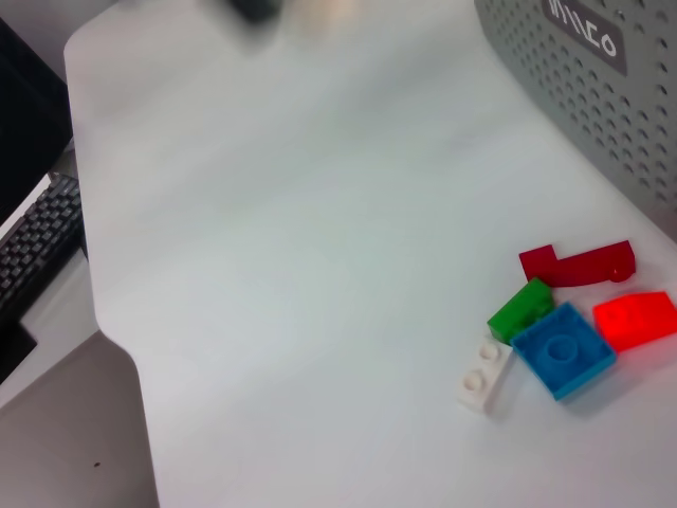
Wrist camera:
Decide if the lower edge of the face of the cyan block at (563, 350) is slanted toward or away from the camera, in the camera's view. toward
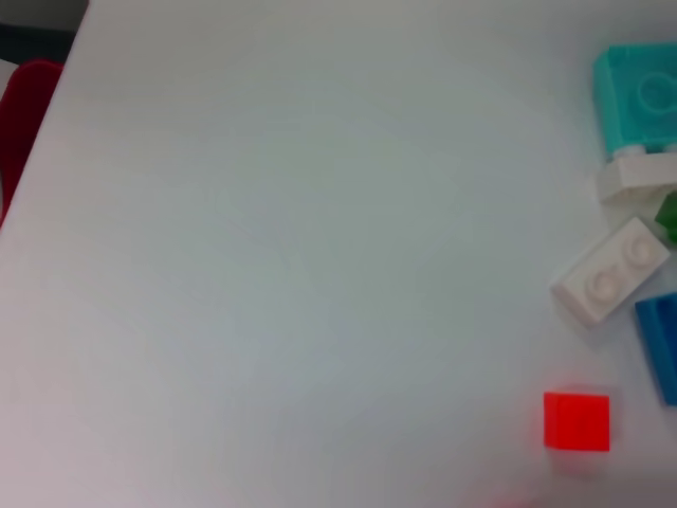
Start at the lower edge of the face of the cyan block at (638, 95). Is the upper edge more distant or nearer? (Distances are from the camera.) more distant
